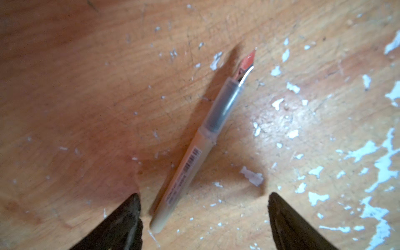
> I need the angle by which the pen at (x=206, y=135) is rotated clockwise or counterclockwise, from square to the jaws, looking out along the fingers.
clockwise by 30 degrees
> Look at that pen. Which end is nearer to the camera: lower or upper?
upper
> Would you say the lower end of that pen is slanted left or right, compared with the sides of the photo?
left
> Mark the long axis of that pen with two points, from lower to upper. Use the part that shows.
(x=151, y=231) and (x=255, y=49)
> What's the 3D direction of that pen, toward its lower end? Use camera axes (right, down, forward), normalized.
(-0.48, 0.83, 0.29)
